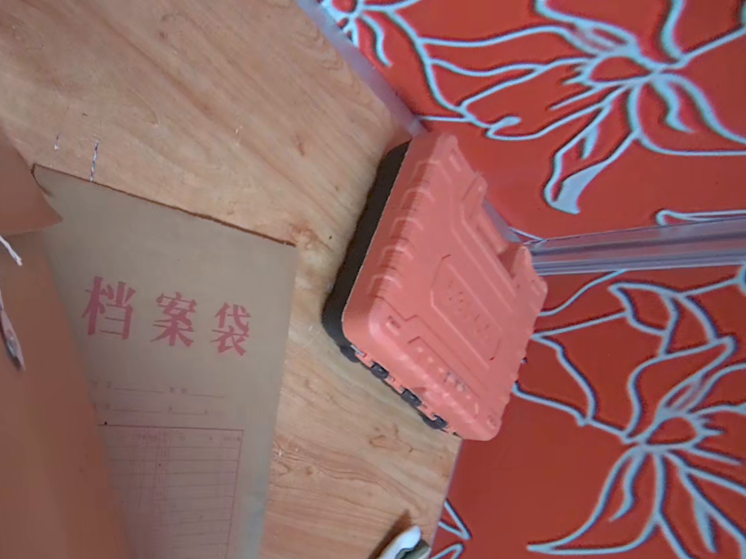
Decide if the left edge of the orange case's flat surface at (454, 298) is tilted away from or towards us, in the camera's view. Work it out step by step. Normal (right, down, forward): x=0.83, y=-0.01, z=-0.56
Result: towards
